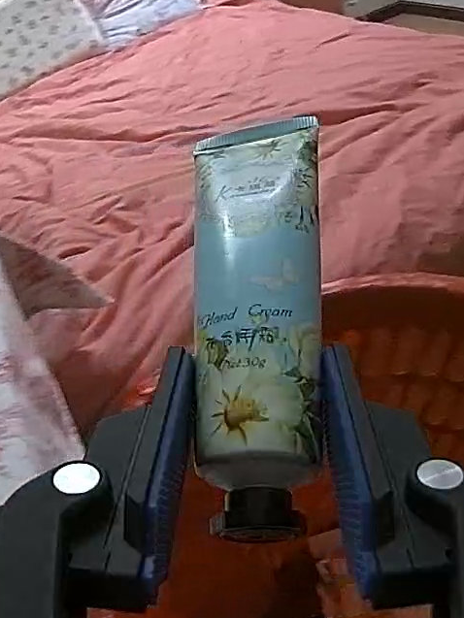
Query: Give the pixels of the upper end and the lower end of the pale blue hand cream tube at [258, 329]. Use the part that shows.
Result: [257, 116] and [260, 539]
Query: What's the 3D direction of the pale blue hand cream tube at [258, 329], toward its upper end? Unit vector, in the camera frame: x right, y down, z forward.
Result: x=0.02, y=-0.91, z=0.42
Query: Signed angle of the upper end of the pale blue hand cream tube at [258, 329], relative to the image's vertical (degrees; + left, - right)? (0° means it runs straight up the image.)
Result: 0
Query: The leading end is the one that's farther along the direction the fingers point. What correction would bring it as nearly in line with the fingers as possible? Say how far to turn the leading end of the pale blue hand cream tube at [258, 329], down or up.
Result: turn it 42 deg down
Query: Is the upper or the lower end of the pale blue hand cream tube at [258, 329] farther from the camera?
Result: upper
